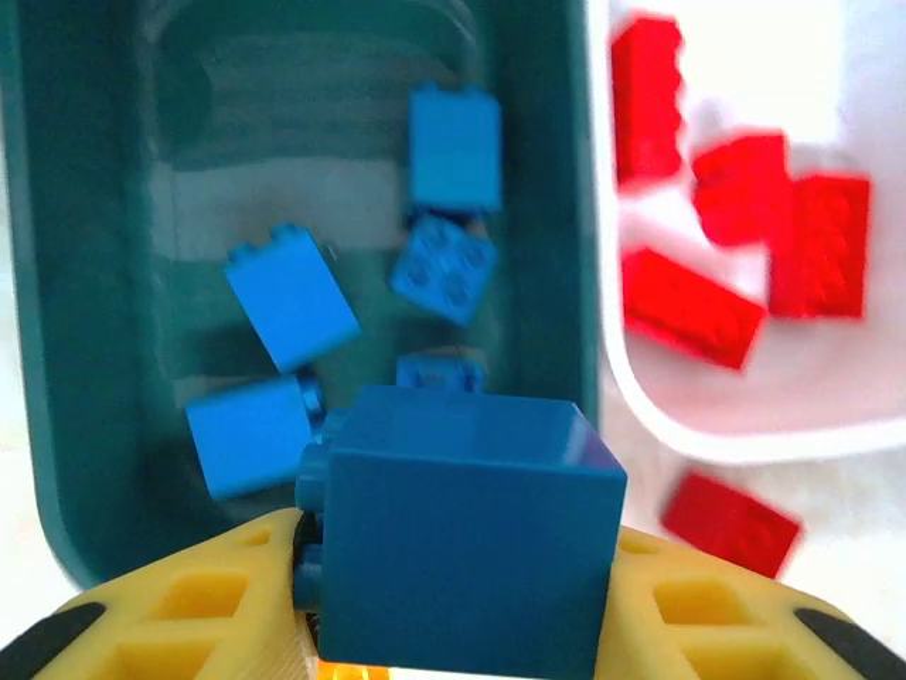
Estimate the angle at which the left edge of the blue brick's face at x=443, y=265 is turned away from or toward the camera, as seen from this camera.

Toward the camera by 10°

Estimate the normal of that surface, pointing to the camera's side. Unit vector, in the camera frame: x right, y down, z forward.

[0.20, 0.07, -0.98]

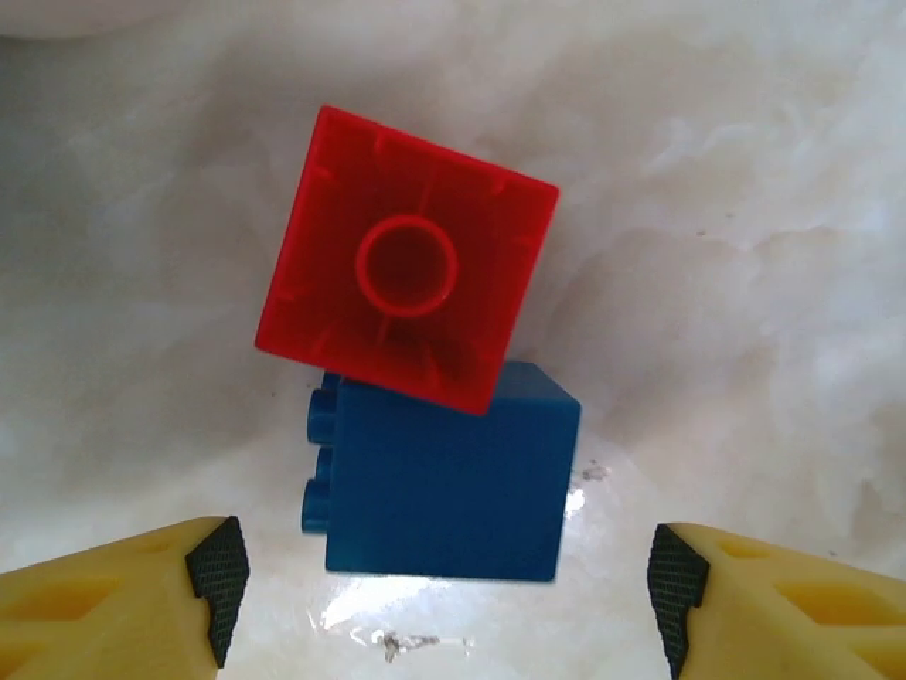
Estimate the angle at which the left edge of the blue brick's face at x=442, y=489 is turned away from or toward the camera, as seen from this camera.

Toward the camera by 5°

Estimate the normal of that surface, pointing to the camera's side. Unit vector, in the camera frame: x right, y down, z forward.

[0.10, 0.19, -0.98]

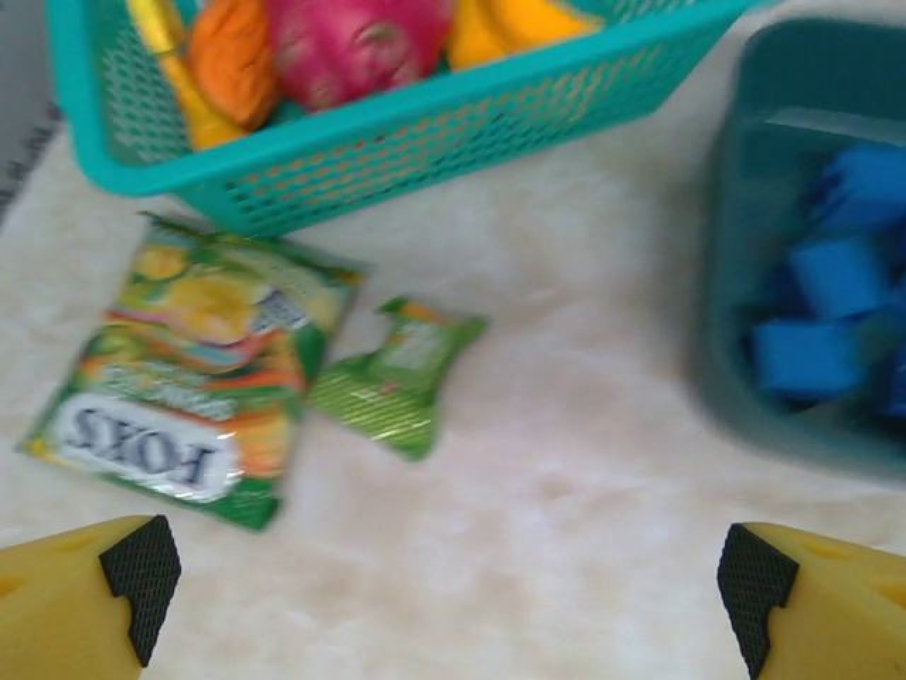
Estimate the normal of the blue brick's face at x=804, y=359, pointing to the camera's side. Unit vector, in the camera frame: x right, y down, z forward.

[-0.03, -0.38, -0.93]

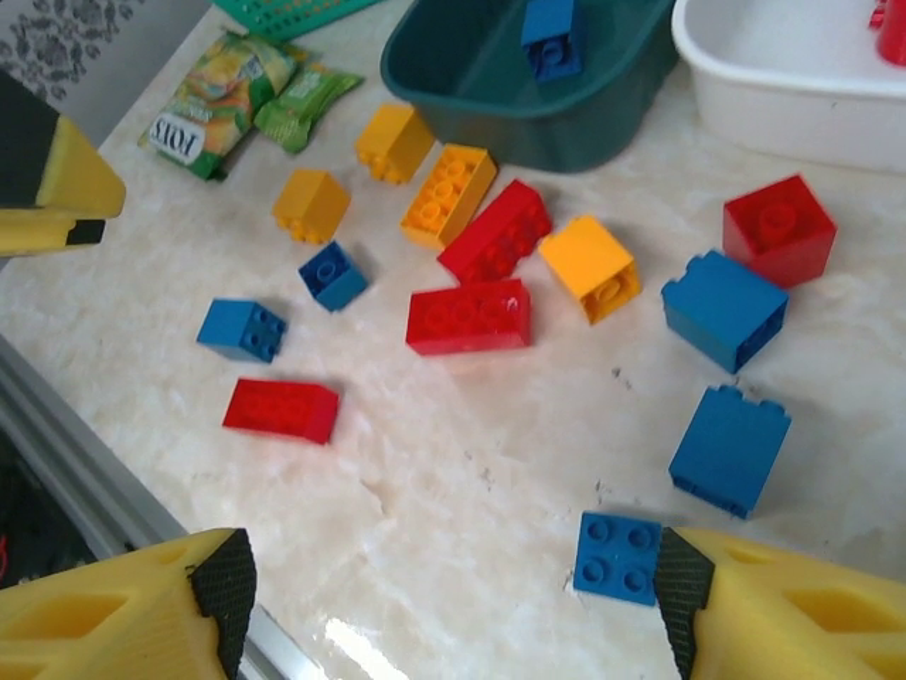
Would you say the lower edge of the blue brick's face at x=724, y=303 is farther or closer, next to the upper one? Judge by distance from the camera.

Closer

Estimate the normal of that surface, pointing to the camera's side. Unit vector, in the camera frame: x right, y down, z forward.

[-0.40, -0.38, -0.83]

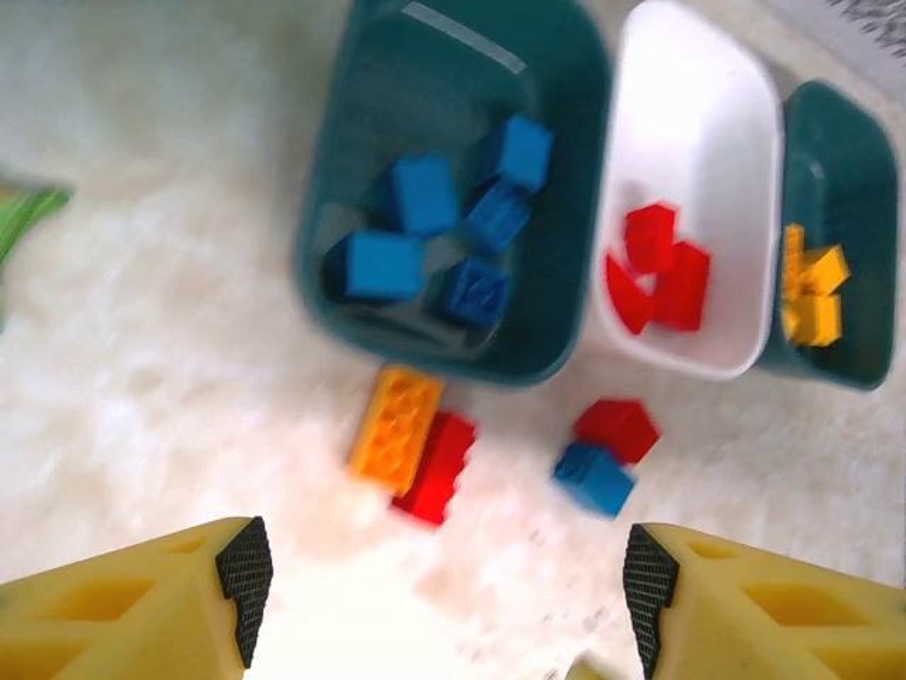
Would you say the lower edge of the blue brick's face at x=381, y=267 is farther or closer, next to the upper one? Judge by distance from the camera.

Closer

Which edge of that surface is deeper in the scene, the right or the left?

The right edge

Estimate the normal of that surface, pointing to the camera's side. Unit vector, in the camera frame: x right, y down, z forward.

[0.47, -0.07, -0.88]

